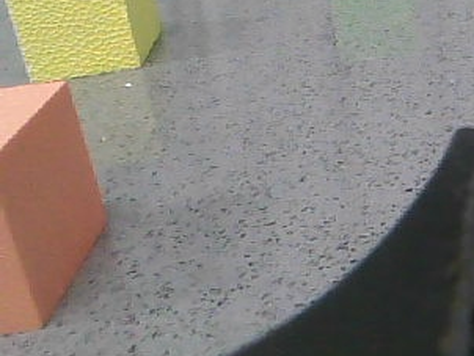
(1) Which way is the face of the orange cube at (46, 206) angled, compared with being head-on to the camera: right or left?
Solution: right
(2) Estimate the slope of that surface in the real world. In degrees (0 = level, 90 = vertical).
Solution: 89 degrees
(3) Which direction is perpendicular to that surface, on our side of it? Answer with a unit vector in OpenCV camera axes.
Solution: x=0.96, y=-0.08, z=-0.27
